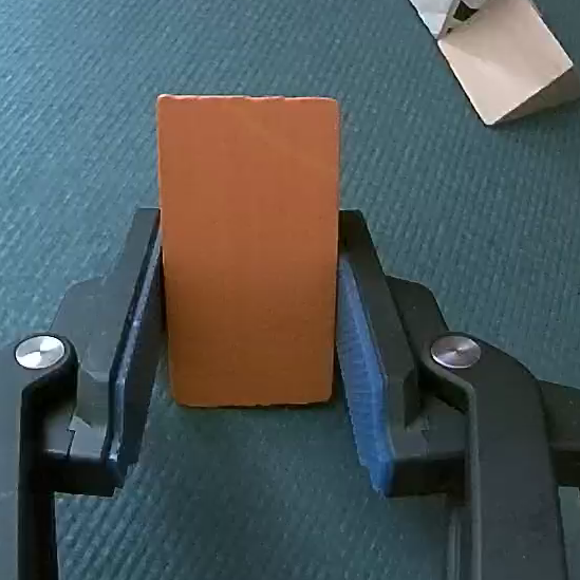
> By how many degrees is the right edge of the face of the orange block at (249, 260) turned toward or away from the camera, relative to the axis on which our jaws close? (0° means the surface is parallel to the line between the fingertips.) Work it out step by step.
Normal (right, down, forward): [0.08, 0.40, -0.91]
Line between the fingertips: [1.00, -0.01, 0.06]
Result: 1° away from the camera
